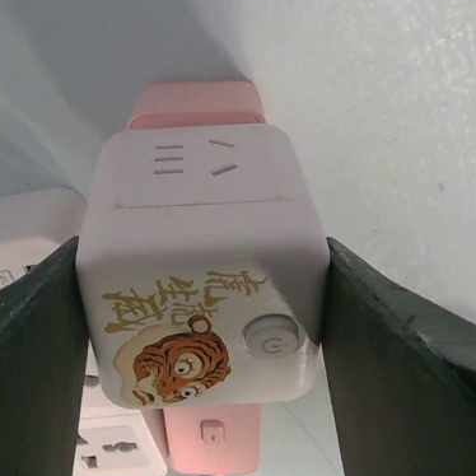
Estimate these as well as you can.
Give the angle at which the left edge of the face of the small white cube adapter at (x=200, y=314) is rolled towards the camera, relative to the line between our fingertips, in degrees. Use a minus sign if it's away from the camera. 1
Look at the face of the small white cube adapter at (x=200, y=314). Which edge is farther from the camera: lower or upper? lower
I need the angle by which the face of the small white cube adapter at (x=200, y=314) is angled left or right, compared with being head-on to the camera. 0 deg
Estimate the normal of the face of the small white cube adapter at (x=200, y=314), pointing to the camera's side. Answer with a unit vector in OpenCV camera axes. x=0.06, y=0.54, z=-0.84
